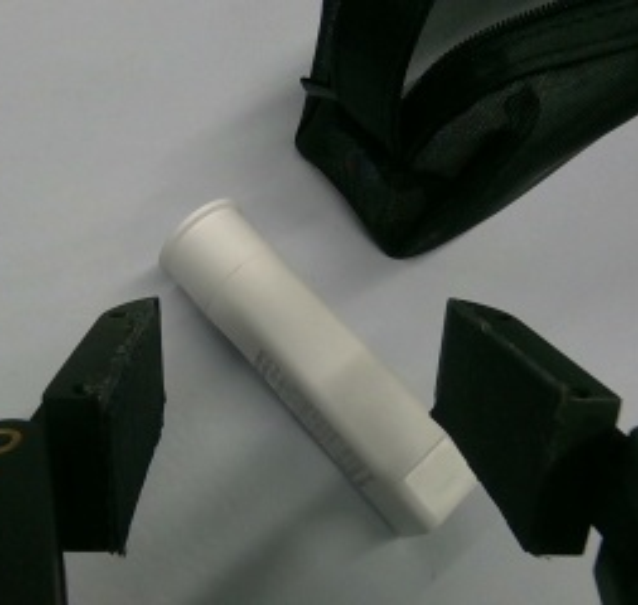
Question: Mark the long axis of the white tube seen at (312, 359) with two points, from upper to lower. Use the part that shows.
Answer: (190, 216) and (446, 517)

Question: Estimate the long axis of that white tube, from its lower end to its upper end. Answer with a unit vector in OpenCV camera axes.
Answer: x=-0.65, y=-0.74, z=0.18

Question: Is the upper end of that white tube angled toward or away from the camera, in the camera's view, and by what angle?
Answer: away from the camera by 7°

